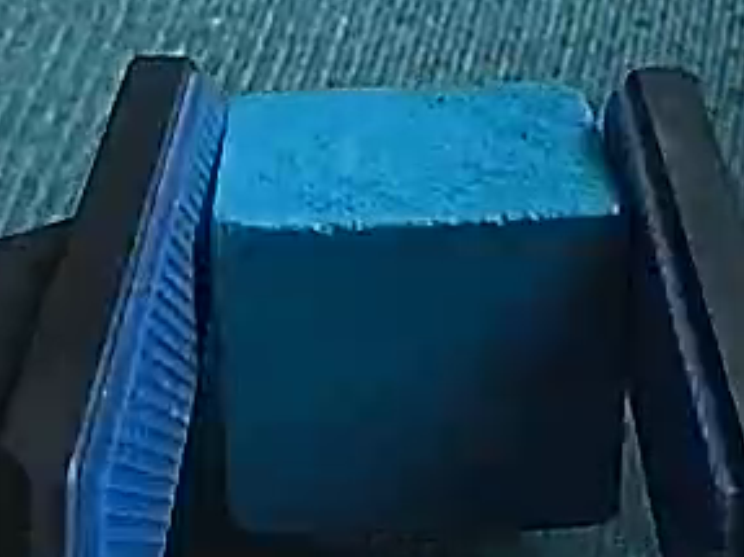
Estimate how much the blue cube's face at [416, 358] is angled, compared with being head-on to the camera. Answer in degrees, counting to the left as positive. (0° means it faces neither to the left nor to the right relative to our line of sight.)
-2
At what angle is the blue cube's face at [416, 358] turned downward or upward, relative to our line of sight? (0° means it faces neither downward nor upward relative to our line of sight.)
downward by 34°
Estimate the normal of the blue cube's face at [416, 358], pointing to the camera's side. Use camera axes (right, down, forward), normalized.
[0.00, 0.52, -0.86]
